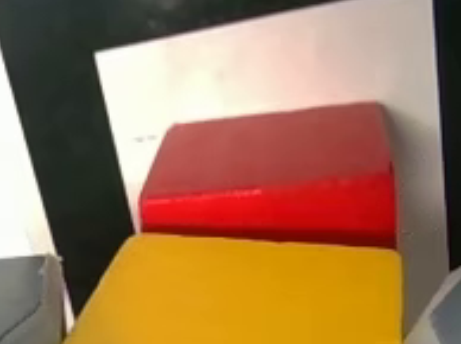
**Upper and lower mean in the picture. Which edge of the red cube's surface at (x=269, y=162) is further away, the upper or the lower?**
Upper.

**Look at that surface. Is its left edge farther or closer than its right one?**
Farther.

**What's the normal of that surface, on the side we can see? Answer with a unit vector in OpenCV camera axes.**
[-0.10, -0.94, -0.32]

